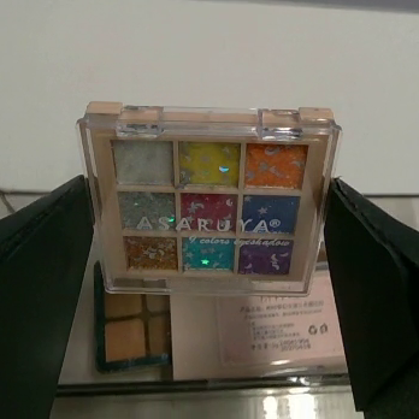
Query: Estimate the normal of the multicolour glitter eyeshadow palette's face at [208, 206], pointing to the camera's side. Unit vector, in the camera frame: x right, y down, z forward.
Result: (-0.05, 0.62, -0.79)
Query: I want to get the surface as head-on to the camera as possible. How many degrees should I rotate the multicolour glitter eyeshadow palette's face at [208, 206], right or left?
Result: turn it 4 deg right
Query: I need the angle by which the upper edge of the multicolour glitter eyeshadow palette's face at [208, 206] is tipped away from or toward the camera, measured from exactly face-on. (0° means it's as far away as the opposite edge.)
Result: 38 deg toward
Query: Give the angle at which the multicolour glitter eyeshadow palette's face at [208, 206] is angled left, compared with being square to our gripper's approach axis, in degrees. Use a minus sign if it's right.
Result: 1
